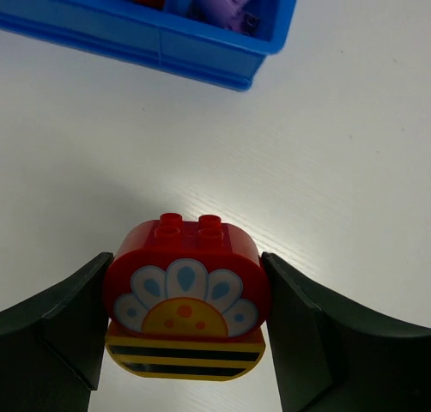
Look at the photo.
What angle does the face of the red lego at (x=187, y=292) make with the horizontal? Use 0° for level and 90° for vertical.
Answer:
19 degrees
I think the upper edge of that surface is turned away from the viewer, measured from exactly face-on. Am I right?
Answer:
No
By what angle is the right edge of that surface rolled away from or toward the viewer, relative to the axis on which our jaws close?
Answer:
Toward the viewer by 2 degrees
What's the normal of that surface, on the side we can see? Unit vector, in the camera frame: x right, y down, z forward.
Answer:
[0.04, 0.28, -0.96]
